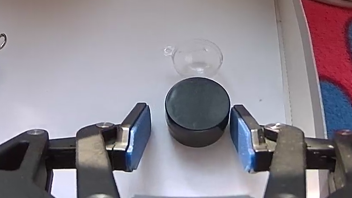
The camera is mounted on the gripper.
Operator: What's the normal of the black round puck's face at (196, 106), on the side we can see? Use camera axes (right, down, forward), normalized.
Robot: x=-0.08, y=-0.54, z=-0.84
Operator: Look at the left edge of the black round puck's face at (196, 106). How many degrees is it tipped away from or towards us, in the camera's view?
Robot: 2° away
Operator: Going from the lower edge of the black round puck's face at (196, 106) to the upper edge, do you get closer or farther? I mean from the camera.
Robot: farther
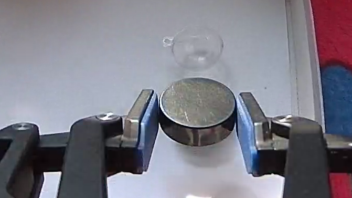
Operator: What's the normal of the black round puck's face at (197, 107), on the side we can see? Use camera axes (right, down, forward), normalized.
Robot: x=-0.12, y=-0.63, z=-0.77
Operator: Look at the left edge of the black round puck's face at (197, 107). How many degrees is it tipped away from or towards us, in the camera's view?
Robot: 6° away
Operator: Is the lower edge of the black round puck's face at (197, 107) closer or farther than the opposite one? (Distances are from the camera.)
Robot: closer
